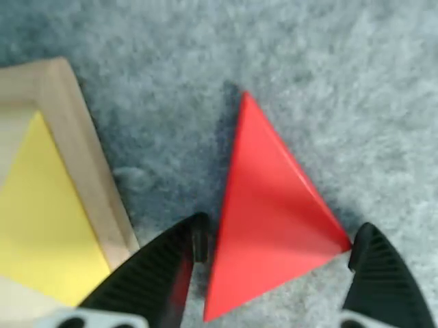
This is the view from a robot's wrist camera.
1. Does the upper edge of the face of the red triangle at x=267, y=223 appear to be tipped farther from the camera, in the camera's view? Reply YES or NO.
NO
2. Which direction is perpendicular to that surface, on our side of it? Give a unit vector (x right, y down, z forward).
x=-0.03, y=0.41, z=-0.91
